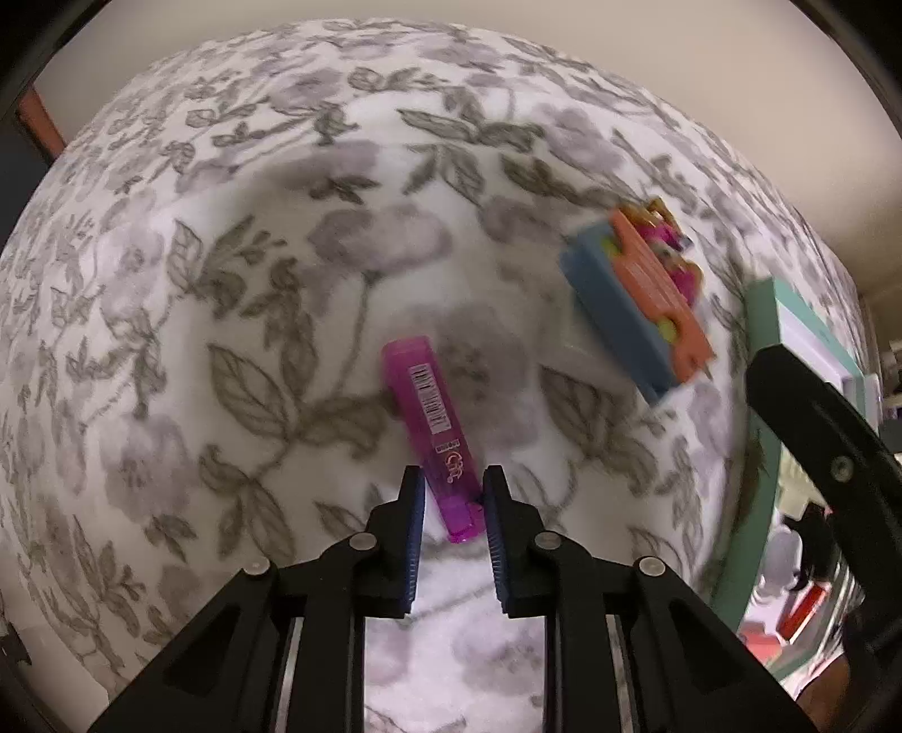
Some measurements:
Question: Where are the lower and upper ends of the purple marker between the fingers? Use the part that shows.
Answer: column 473, row 539 and column 405, row 337

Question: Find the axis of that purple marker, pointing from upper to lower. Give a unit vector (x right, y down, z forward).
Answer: x=0.32, y=0.94, z=-0.14

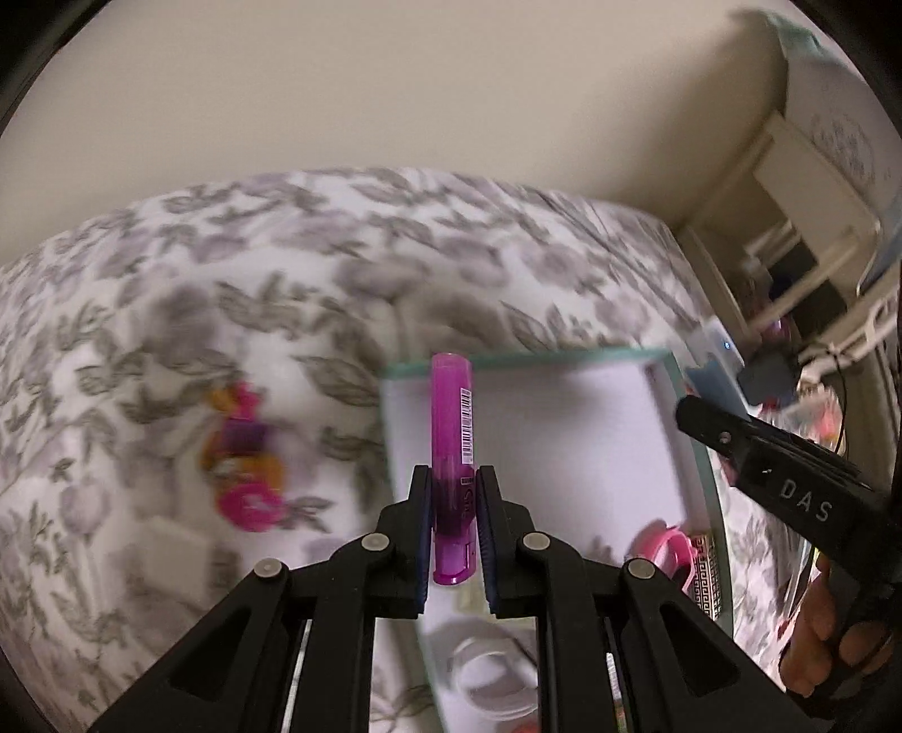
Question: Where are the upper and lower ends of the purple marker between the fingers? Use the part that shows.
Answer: column 449, row 353 and column 456, row 584

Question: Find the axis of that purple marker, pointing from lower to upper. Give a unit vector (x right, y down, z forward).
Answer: x=-0.03, y=-0.97, z=0.25

